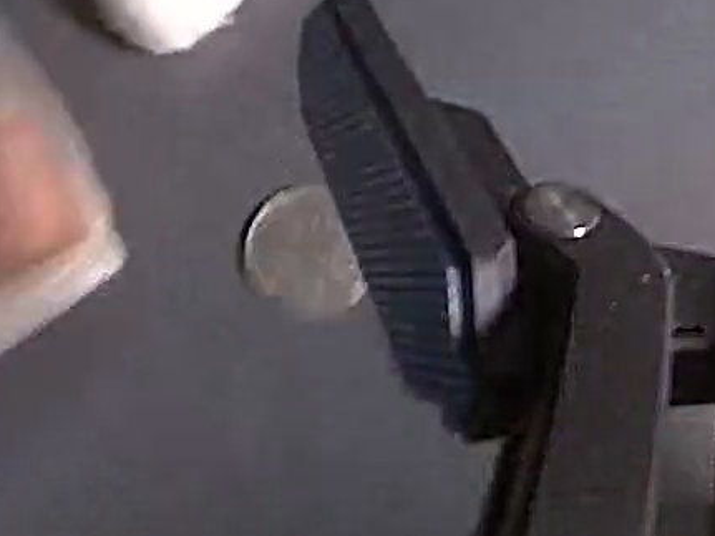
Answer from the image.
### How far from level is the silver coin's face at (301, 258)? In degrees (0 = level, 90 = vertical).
1 degree

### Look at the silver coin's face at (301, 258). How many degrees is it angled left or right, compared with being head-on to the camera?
right by 4 degrees

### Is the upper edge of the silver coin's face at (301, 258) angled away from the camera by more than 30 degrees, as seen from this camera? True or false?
false

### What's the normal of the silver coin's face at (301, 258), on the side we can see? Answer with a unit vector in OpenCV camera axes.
x=0.11, y=-0.23, z=-0.97

